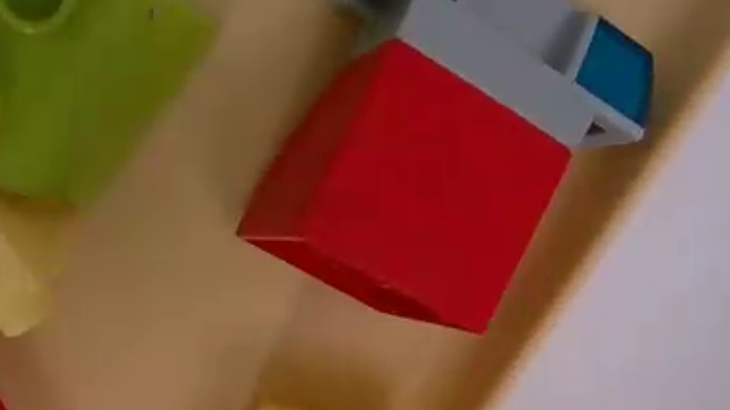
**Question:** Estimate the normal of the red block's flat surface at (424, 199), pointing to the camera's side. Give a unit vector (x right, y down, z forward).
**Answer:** (0.38, 0.02, -0.92)

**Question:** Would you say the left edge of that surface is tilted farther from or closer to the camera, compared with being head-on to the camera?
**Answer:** Closer.

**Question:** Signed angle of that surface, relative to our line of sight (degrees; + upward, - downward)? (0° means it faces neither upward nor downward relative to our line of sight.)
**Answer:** -1

